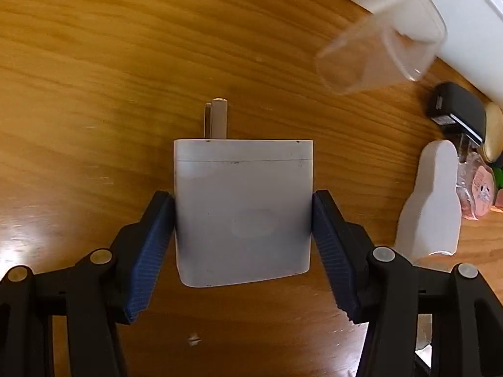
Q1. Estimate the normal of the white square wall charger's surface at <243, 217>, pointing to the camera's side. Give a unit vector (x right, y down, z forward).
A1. [0.28, 0.17, -0.94]

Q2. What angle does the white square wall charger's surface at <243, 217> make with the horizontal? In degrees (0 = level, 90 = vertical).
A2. 1 degree.

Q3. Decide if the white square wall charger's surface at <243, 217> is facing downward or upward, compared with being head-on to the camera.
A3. Down.

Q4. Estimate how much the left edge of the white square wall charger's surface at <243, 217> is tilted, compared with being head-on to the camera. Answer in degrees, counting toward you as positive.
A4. 16

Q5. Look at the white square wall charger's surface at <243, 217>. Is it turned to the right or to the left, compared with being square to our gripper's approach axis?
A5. Right.

